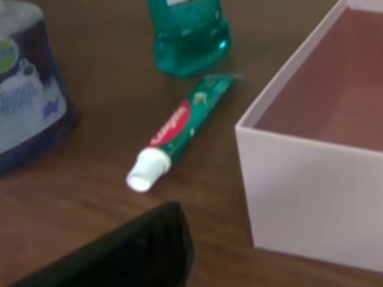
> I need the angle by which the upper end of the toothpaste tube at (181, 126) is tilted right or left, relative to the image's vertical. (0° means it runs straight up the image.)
37° right.
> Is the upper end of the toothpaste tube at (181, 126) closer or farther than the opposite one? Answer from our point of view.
Farther.
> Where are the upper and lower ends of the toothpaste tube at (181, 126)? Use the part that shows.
(225, 69) and (133, 189)
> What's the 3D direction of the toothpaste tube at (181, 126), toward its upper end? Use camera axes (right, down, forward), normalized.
x=0.37, y=-0.60, z=0.71
